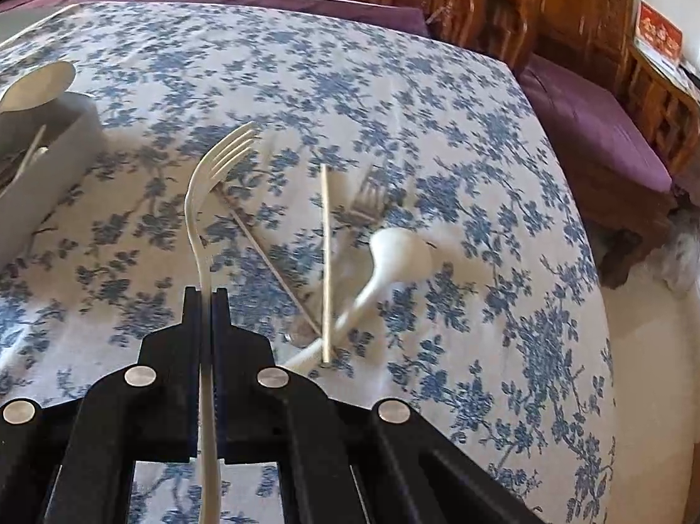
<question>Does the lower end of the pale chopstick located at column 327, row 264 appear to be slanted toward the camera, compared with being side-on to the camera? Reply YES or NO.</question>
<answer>YES</answer>
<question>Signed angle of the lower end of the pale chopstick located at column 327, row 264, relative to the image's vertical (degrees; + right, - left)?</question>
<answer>0</answer>
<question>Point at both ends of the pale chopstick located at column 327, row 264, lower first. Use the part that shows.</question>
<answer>column 325, row 364 and column 323, row 164</answer>
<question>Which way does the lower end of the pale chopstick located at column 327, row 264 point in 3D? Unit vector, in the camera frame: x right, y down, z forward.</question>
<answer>x=0.05, y=0.77, z=-0.63</answer>
